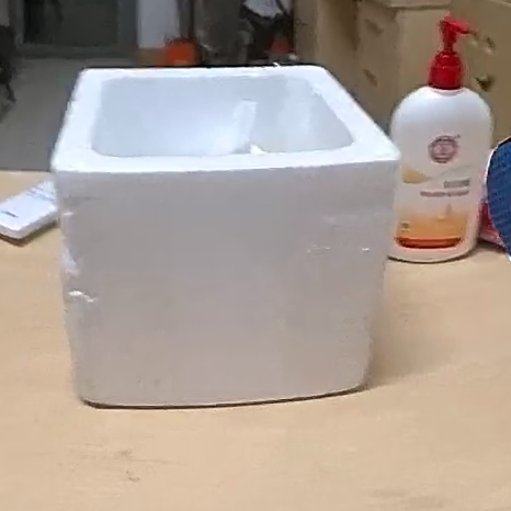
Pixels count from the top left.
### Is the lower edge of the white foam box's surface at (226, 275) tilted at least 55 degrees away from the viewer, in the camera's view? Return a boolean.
false

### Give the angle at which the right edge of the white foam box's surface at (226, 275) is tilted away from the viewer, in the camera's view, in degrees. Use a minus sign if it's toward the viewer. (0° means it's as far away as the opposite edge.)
7

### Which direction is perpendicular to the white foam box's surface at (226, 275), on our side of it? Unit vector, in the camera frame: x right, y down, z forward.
(0.14, 0.52, -0.84)

